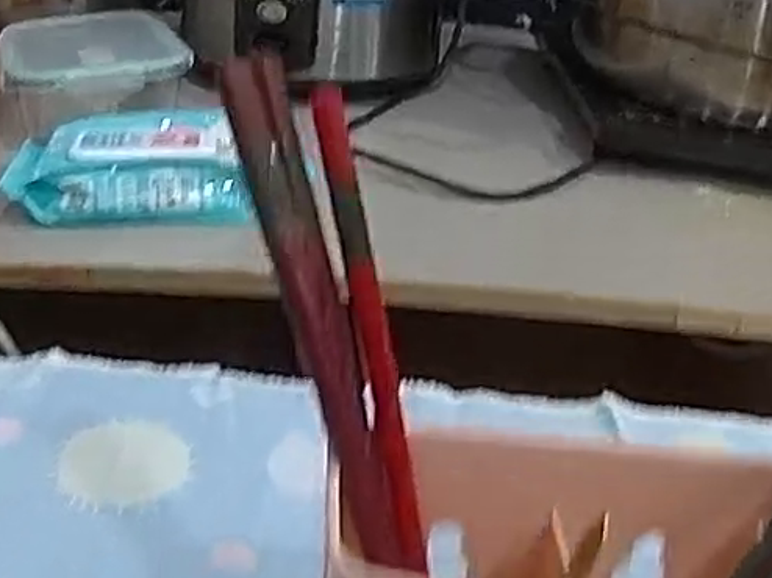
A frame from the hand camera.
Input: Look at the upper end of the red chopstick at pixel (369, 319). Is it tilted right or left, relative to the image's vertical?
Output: Left
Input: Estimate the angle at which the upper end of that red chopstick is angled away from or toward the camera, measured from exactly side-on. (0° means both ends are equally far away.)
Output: 8° toward
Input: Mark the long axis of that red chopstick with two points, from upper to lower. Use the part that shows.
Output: (321, 83) and (412, 555)
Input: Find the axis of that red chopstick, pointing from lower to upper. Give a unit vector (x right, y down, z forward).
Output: (-0.18, -0.98, -0.10)
